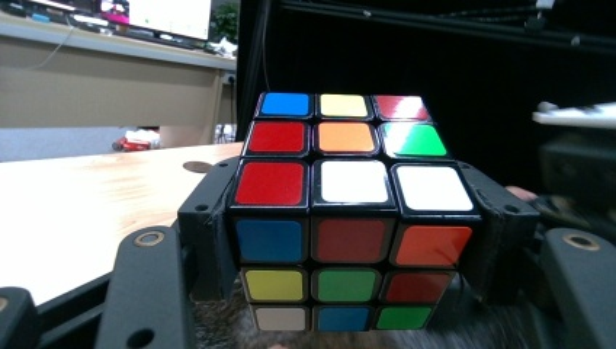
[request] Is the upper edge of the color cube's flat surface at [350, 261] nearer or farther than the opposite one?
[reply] nearer
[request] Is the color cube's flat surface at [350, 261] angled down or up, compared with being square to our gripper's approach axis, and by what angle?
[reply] down by 17°
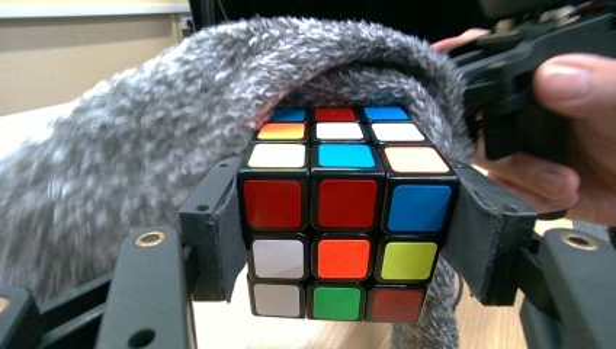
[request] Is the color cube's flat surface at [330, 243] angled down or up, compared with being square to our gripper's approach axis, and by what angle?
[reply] down by 9°
